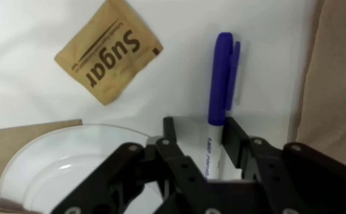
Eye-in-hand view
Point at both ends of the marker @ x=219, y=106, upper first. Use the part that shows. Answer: x=230, y=32 and x=208, y=179
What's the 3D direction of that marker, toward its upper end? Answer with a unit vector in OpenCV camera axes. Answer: (0.06, -0.93, -0.36)
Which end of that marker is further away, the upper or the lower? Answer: Lower
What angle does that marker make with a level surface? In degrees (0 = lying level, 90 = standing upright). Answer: 2°
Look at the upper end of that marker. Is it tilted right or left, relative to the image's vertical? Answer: Right
